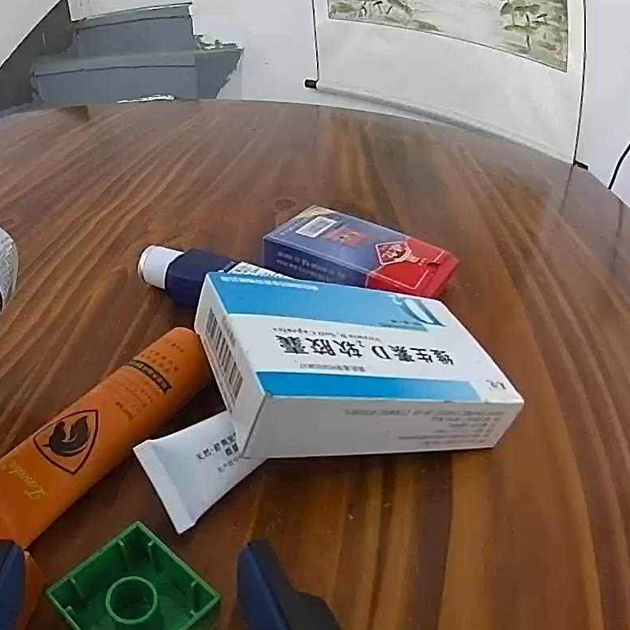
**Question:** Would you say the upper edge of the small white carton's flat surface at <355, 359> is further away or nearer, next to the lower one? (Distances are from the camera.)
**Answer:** Further away

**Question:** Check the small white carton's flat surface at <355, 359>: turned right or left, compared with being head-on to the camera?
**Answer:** Right

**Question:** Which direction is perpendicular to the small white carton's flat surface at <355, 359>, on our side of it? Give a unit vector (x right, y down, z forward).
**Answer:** (0.33, -0.83, -0.46)

